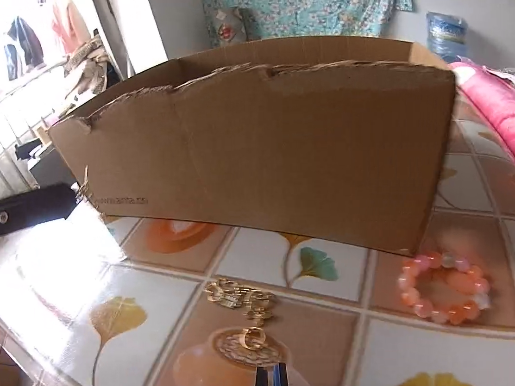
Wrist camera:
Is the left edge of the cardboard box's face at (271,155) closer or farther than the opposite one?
Farther.

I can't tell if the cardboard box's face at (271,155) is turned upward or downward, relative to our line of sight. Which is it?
Down.

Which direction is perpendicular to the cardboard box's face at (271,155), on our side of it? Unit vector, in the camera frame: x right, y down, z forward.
(-0.38, 0.60, -0.70)

